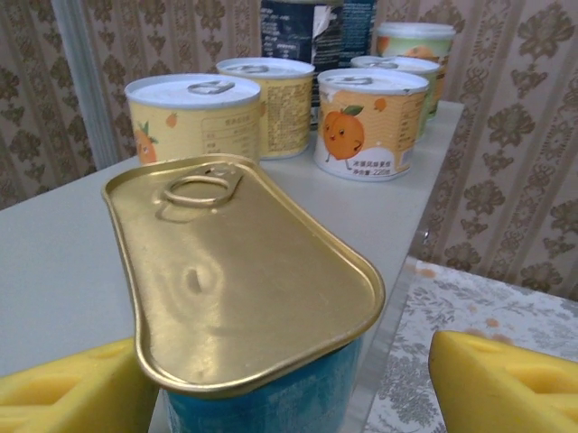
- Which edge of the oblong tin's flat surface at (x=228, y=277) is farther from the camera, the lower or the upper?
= the upper edge
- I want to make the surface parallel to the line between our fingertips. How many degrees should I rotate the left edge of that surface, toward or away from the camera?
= turn it away from the camera by 2 degrees
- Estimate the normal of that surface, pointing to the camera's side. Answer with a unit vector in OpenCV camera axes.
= [0.03, -0.84, -0.53]
